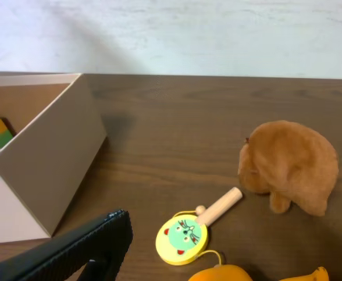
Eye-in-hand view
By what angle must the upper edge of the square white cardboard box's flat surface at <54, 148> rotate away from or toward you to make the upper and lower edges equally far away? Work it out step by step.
Normal (right, down, forward): (0.98, -0.07, -0.16)
Result: Turn it toward me by 7 deg

